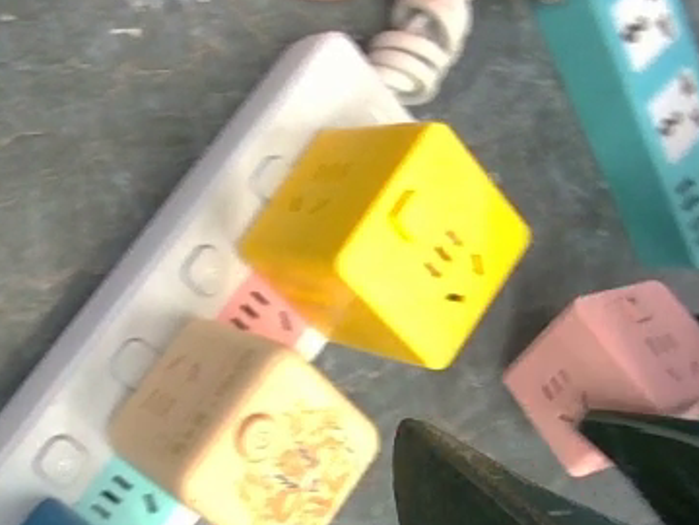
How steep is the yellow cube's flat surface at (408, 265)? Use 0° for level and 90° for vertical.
1°.
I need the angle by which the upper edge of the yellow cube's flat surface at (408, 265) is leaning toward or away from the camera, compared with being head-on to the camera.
Toward by 7°.
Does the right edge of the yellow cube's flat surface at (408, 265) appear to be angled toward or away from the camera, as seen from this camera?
Away.
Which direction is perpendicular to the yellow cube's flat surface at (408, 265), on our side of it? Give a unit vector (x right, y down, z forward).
(0.61, 0.09, -0.79)
